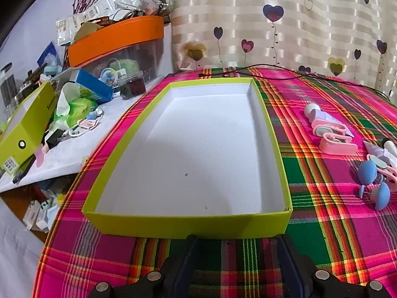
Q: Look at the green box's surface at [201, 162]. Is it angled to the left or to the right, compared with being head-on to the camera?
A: to the left
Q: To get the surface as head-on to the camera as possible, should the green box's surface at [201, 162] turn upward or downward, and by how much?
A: turn it downward by 50 degrees
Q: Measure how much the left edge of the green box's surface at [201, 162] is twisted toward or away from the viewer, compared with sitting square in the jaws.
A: 0 degrees
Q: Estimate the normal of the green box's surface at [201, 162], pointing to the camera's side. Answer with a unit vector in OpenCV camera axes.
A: (-0.15, -0.80, -0.58)
